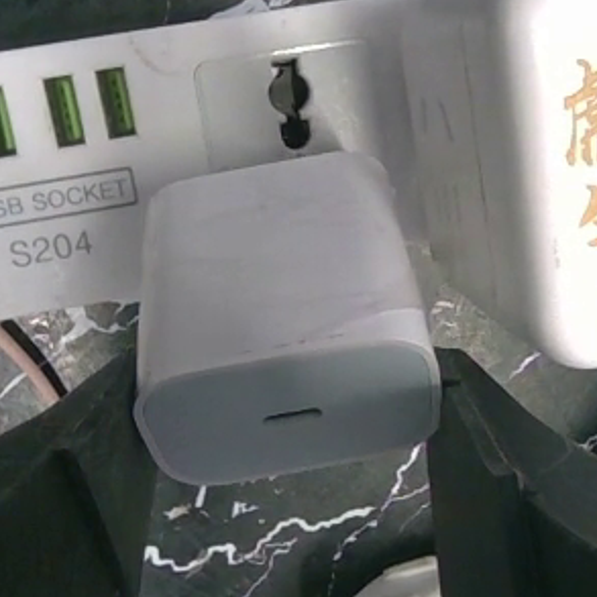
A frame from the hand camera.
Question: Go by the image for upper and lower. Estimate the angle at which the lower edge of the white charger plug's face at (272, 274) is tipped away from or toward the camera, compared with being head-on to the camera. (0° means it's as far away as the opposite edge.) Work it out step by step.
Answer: Normal (right, down, forward): x=-0.13, y=-0.67, z=-0.73
Result: 45 degrees toward the camera

